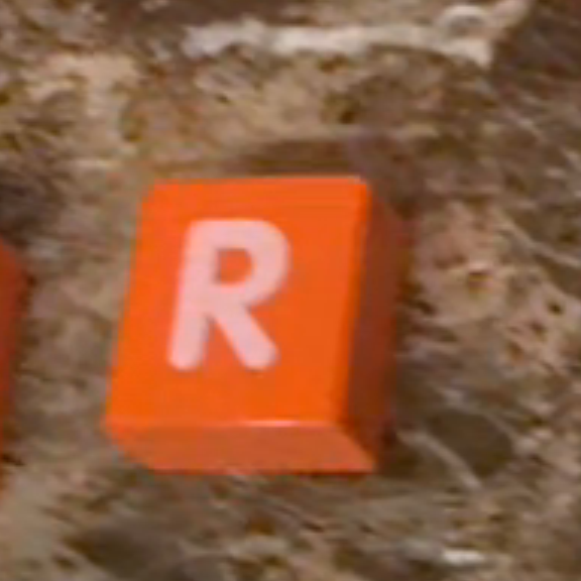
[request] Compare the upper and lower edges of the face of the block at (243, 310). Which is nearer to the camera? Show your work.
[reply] Normal (right, down, forward): [-0.36, -0.40, -0.84]
Result: lower
